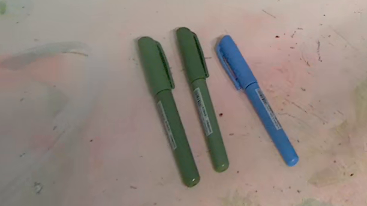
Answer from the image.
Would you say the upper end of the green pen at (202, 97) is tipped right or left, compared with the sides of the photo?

Left

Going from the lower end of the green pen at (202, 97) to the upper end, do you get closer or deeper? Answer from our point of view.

Deeper

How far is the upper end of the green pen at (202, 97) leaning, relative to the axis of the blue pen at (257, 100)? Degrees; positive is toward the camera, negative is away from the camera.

-2

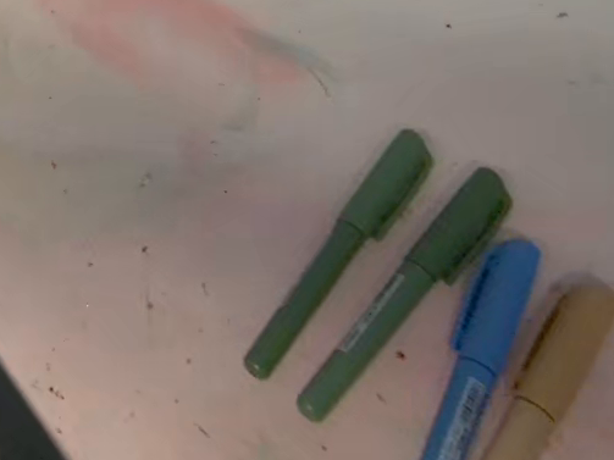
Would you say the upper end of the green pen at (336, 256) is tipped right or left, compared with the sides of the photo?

Right

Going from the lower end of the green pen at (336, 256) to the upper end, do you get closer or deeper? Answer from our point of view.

Deeper

